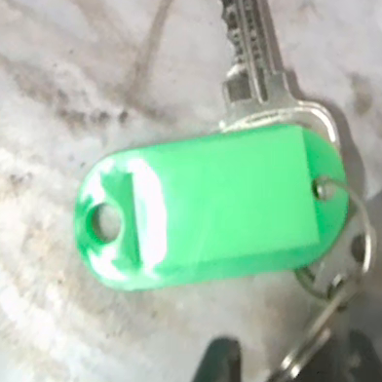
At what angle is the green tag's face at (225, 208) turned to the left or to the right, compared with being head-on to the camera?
left by 12 deg
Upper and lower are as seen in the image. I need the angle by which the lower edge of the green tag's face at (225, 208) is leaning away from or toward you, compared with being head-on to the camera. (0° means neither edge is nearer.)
away by 7 deg
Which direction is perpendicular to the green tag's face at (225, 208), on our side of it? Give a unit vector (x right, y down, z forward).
[-0.26, 0.10, -0.96]
